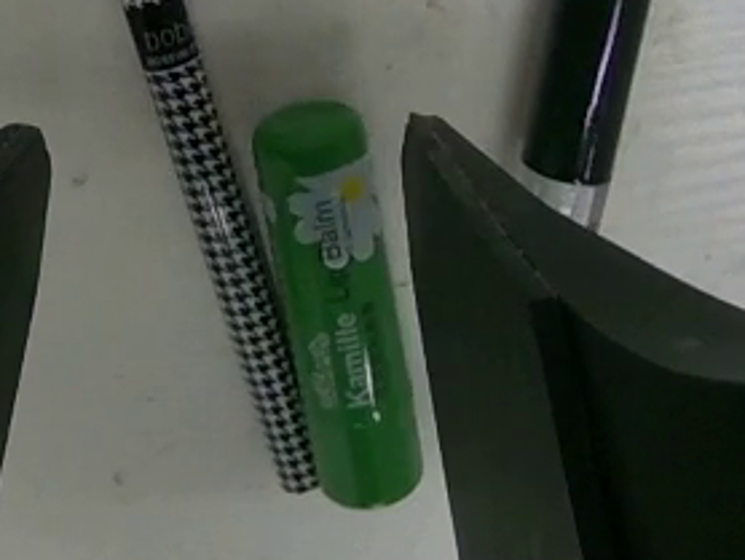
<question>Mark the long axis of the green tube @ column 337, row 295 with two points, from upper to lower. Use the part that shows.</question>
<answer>column 298, row 103 and column 379, row 506</answer>
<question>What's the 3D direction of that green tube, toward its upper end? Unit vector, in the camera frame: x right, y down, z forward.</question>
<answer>(-0.16, -0.85, -0.51)</answer>
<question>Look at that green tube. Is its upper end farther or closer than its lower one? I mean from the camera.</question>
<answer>Closer</answer>
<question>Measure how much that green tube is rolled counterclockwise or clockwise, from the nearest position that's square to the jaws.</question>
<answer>Counterclockwise by 13°</answer>
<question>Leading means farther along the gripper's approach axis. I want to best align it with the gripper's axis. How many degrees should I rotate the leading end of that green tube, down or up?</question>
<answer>Turn it down by 56°</answer>
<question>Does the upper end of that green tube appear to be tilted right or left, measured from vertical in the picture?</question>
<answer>Left</answer>
